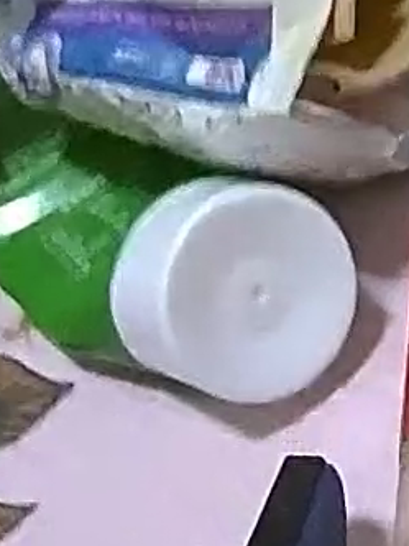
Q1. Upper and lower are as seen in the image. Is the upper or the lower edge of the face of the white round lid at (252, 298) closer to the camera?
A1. The upper edge

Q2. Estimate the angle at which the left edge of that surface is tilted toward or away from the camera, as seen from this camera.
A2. Toward the camera by 18 degrees

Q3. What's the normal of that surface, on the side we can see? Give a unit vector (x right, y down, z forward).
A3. [0.25, 0.21, -0.94]

